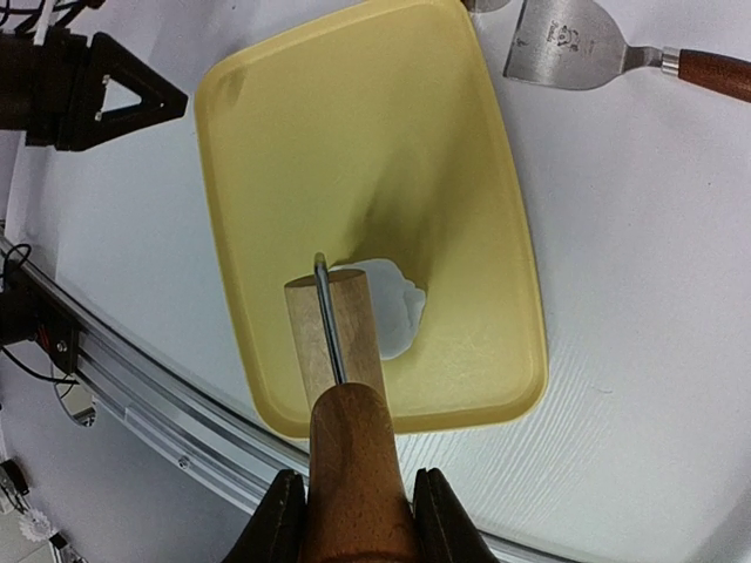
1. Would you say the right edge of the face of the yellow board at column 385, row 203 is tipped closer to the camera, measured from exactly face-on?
Yes.
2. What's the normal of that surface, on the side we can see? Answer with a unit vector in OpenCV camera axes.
x=-0.25, y=0.12, z=-0.96
